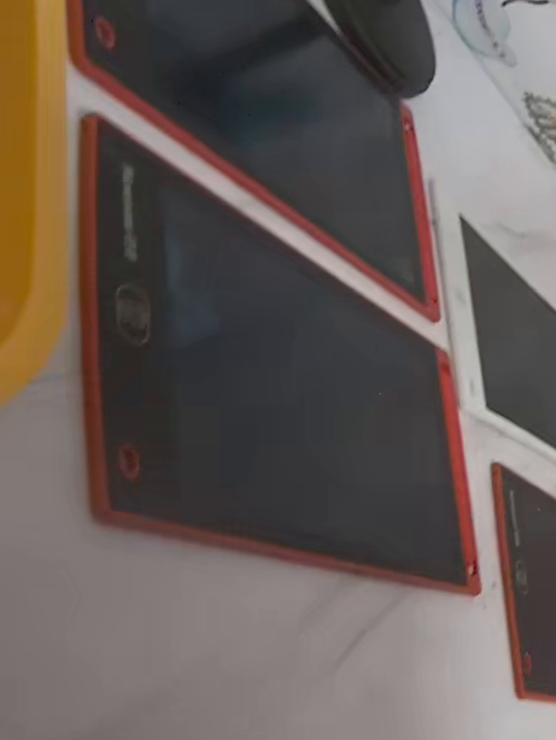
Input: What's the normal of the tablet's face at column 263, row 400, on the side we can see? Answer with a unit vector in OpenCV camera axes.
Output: (0.74, -0.33, -0.59)
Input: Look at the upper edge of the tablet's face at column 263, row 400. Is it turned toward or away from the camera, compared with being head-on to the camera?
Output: Away
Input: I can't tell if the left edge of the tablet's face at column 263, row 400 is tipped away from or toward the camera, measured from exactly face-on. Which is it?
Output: Toward
